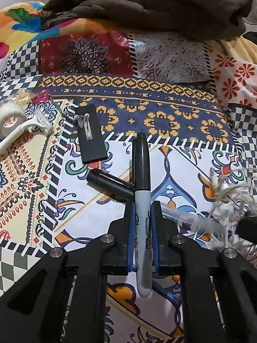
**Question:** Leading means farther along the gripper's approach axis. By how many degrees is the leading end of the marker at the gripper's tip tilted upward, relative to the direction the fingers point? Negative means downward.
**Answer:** 54

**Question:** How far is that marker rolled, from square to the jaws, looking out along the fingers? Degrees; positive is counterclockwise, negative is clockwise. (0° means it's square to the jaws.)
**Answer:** 2

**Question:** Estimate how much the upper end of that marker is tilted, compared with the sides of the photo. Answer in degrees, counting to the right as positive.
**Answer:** -1

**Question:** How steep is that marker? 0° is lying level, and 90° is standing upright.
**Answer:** 8°

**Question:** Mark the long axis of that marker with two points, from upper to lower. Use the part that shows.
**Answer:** <140, 132> and <145, 297>

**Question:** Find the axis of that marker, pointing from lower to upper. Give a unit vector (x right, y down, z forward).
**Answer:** x=0.01, y=-0.95, z=0.32

